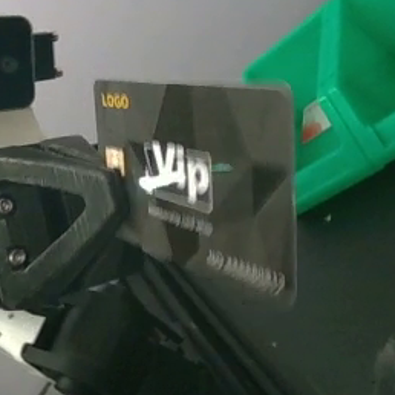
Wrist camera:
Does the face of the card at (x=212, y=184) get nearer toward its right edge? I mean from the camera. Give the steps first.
Normal (right, down, forward): x=-0.76, y=0.18, z=-0.63
Result: yes

